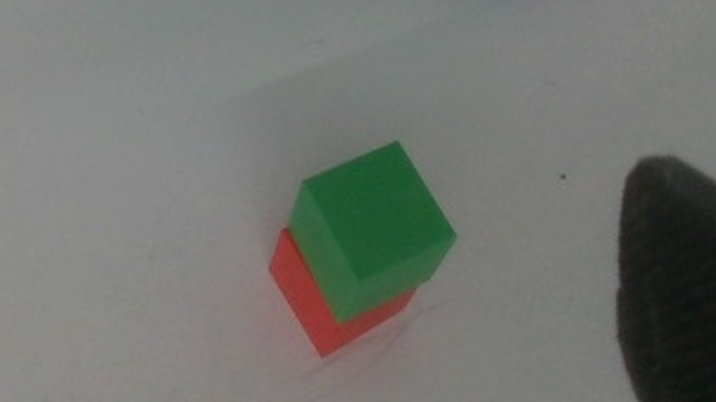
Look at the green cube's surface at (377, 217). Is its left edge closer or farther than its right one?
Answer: Closer.
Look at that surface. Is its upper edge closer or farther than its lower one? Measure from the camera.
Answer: Farther.
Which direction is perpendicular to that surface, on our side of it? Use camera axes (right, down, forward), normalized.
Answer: x=0.20, y=-0.38, z=-0.90
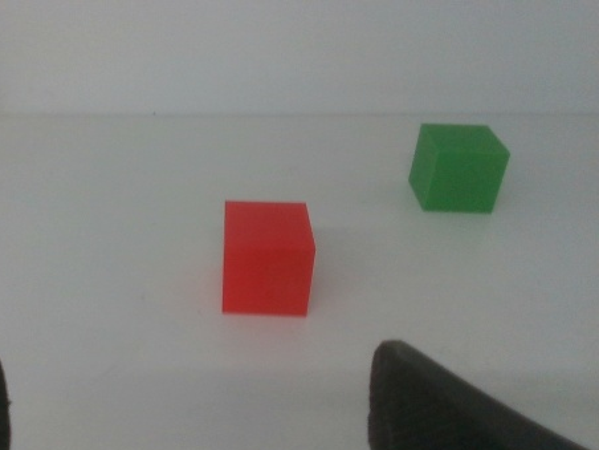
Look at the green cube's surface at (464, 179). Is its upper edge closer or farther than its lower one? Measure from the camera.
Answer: Closer.
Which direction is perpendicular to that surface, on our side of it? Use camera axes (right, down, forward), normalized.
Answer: x=-0.02, y=0.48, z=-0.88
